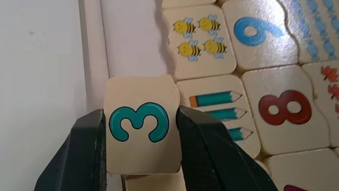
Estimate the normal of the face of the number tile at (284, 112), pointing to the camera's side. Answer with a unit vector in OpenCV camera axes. (0.14, -0.31, -0.94)
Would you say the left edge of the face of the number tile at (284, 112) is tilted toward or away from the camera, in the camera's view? Toward
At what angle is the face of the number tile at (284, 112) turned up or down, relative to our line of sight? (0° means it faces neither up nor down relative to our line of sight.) 17 deg up
